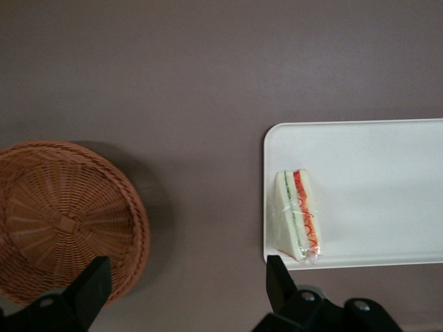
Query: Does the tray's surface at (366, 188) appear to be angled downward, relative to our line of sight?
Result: Yes.
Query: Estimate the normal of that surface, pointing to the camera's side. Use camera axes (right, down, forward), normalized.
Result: x=0.01, y=0.19, z=-0.98
